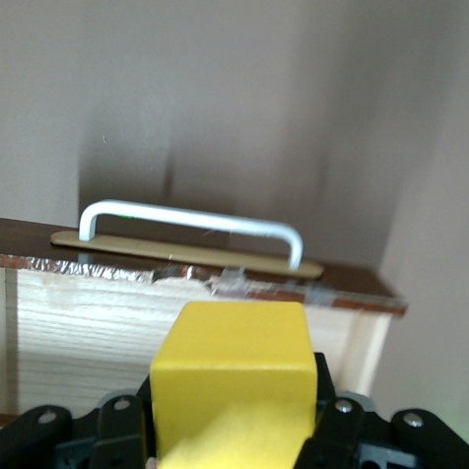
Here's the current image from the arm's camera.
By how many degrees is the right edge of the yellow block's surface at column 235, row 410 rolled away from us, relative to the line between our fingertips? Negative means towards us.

2

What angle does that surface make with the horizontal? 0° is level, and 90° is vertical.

11°.

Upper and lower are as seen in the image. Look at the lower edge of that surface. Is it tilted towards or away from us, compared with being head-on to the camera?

Away from us.

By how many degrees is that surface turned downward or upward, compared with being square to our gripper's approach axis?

Downward by 2°.

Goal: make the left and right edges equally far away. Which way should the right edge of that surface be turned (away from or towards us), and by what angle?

Turn it away from us by 2°.

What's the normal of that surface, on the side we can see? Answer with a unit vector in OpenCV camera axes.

[-0.05, 0.14, -0.99]

